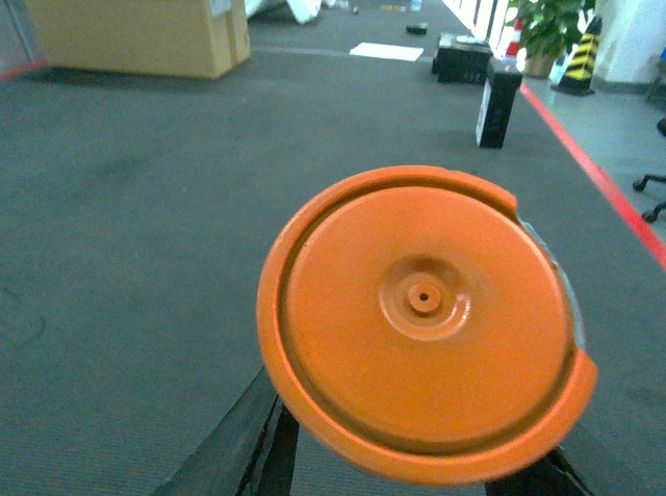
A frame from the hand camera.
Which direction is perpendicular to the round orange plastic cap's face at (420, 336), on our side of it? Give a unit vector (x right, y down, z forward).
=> [-0.03, -0.14, -0.99]
